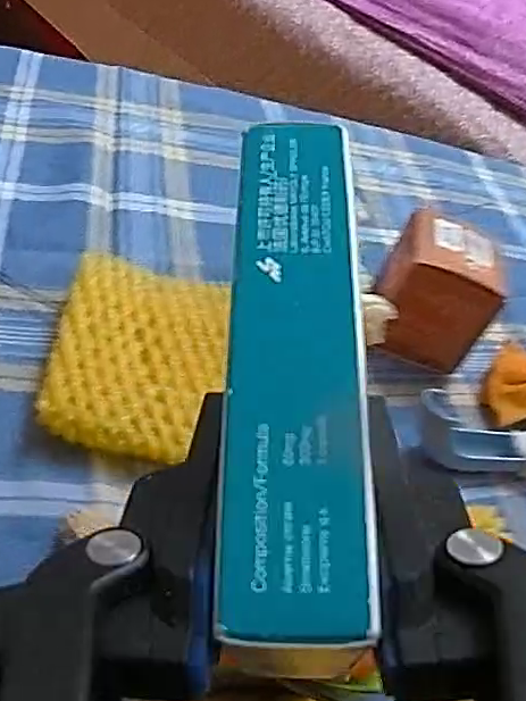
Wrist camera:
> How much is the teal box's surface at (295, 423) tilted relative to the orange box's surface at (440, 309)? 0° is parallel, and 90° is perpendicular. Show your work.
Normal (right, down, forward): x=-0.07, y=-0.53, z=-0.85
Other normal: x=-0.20, y=0.65, z=-0.73
Result: 73 degrees
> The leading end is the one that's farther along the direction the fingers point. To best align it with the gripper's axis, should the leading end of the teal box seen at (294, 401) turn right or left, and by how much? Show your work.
Ends: upper (299, 124); lower (289, 676)
Axis, lower to upper (right, down, forward): x=0.04, y=-0.85, z=0.52
Fingers: x=0.04, y=-0.42, z=0.91
Result: turn it 1 degree left
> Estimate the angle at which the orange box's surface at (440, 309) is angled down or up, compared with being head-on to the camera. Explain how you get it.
Normal (right, down, forward): x=-0.20, y=0.65, z=-0.73
Result: 38 degrees down
